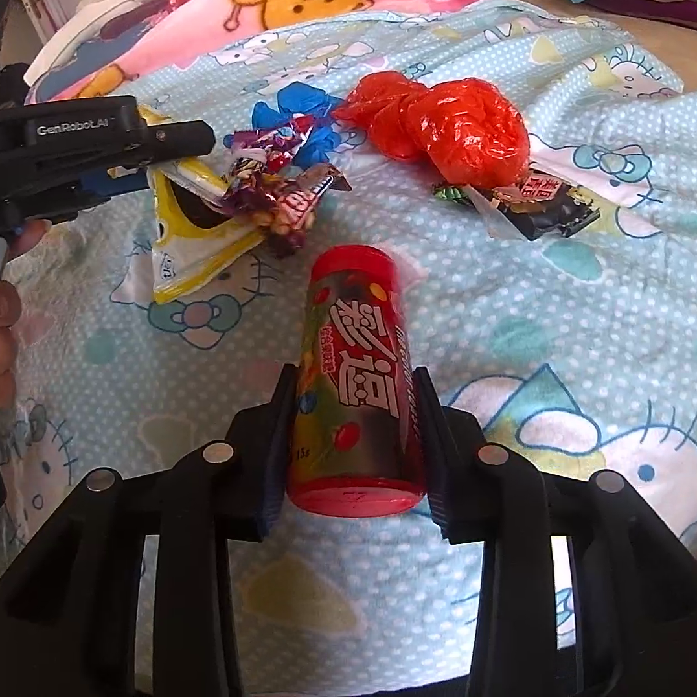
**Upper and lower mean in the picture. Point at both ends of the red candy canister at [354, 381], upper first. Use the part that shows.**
[353, 244] and [355, 517]

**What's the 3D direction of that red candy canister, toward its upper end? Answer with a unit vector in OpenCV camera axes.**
x=0.00, y=-0.77, z=0.64

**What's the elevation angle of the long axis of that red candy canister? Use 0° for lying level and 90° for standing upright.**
11°

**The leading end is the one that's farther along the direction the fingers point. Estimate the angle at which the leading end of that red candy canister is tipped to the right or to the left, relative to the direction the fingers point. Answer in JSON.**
{"direction": "left", "degrees": 1}

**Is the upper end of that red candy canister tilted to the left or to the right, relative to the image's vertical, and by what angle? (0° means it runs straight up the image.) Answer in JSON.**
{"direction": "left", "degrees": 1}

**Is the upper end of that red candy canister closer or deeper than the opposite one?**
deeper

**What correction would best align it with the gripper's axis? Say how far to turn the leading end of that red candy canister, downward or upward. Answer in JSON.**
{"turn": "down", "degrees": 25}

